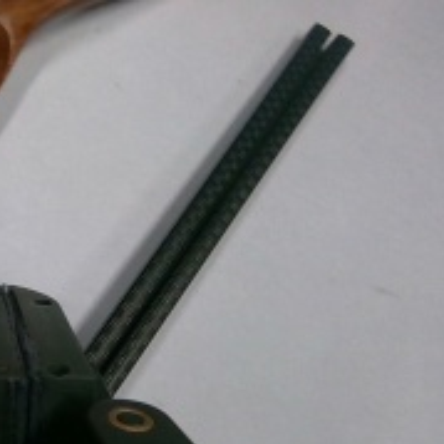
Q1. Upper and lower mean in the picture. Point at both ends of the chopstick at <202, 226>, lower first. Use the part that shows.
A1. <96, 381> and <334, 31>

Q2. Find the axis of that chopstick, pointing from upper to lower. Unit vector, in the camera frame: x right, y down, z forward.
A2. x=-0.37, y=0.64, z=-0.67

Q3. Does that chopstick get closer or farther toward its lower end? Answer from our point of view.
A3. closer

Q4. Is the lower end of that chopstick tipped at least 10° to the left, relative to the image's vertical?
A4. yep

